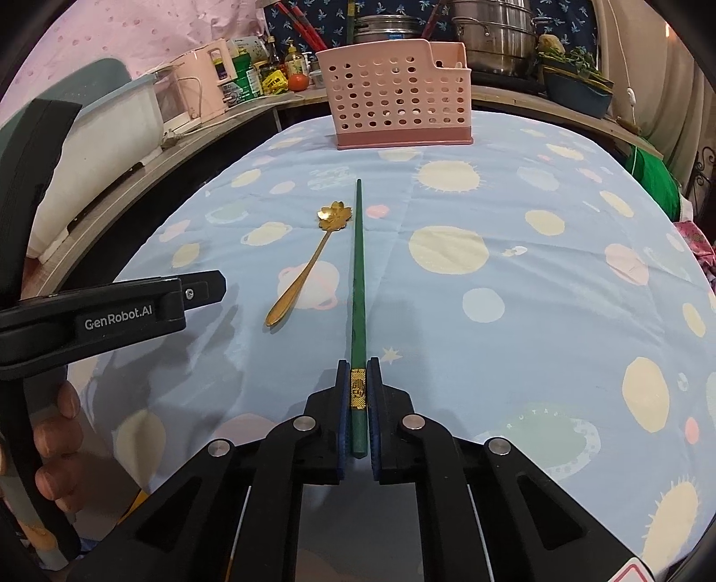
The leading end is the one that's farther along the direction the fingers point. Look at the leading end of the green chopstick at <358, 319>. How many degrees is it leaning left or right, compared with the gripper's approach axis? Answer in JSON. {"direction": "none", "degrees": 0}
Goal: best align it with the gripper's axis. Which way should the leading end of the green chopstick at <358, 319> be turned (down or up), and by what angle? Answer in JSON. {"turn": "down", "degrees": 31}
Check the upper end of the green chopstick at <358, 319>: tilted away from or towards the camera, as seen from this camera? away
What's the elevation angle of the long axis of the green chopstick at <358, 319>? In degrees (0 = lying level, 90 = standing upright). 4 degrees
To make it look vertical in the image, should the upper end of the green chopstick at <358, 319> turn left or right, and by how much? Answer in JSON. {"turn": "none", "degrees": 0}
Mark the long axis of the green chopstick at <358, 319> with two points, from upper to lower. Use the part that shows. <358, 179> and <359, 458>
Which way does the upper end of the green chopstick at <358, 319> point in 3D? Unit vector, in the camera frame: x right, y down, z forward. (0.00, -0.69, 0.72)
